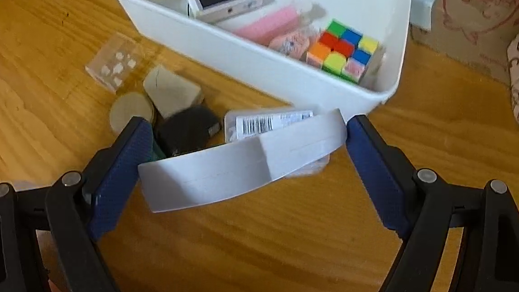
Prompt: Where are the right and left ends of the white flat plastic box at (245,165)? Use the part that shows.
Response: (345,124) and (143,194)

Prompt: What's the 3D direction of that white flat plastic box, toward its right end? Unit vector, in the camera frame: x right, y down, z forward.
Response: [0.92, -0.33, 0.22]

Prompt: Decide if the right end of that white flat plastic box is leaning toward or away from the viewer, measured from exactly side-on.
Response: away from the viewer

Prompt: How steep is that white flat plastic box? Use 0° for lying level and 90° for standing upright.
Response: 7 deg

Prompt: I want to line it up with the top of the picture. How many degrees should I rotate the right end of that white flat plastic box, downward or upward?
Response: turn it downward by 19 deg

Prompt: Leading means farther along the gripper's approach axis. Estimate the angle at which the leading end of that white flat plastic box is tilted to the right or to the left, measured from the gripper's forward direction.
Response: to the right by 70 deg

